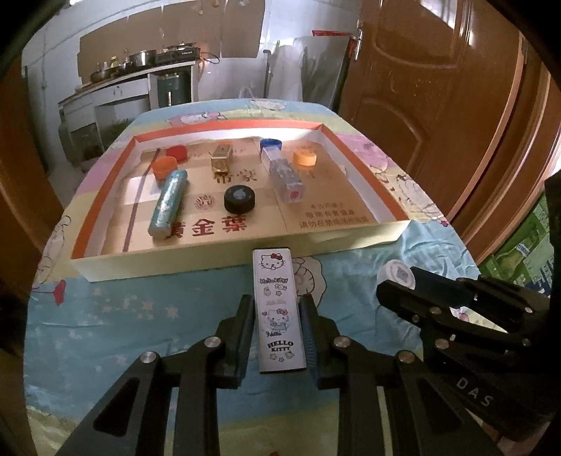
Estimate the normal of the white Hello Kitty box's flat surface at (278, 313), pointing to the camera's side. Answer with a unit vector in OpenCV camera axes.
x=0.08, y=-0.64, z=-0.76

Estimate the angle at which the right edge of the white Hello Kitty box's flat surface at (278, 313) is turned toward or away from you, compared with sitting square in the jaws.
4 degrees away from me

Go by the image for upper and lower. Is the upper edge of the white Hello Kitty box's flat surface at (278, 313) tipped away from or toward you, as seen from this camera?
away from me

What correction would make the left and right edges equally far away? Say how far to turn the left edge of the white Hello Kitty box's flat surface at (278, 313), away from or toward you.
turn it 5 degrees away from me

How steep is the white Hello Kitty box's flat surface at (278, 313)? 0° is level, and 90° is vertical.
3 degrees

